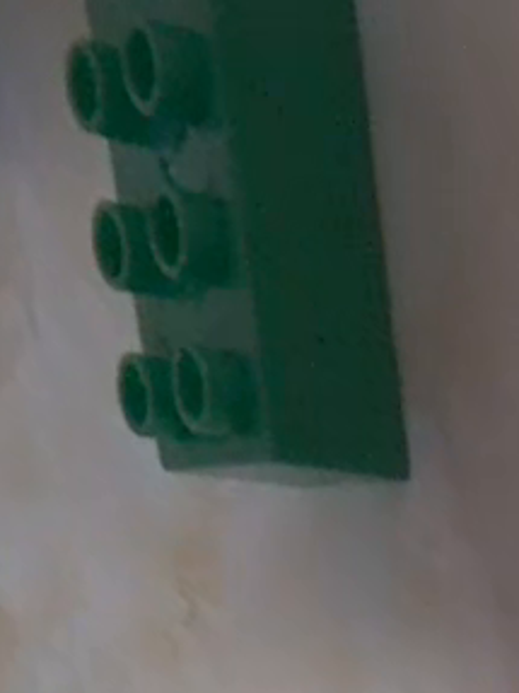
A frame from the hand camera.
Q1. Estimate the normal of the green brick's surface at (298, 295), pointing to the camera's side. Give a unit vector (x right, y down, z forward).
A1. (0.44, -0.15, -0.88)

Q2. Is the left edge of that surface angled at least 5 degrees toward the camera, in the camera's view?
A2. Yes

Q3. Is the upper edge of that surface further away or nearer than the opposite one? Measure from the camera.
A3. Further away

